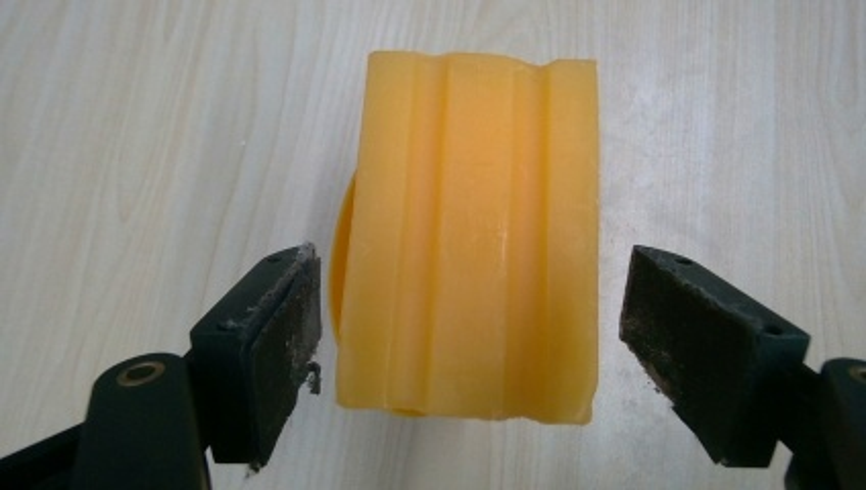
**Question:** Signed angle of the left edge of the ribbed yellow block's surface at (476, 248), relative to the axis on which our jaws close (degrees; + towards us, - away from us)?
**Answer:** -2

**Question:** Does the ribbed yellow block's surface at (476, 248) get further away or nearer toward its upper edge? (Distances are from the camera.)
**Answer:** Further away

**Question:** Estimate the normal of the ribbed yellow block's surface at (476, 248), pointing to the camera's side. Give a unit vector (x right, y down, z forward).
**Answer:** (-0.03, -0.18, -0.98)

